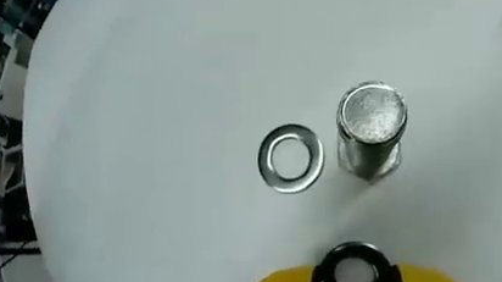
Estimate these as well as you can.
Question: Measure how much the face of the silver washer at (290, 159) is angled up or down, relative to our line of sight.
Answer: 7° up.

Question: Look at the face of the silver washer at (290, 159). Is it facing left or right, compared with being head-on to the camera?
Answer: Left.

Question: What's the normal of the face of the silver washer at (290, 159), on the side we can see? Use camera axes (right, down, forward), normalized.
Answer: (-0.42, -0.19, -0.89)

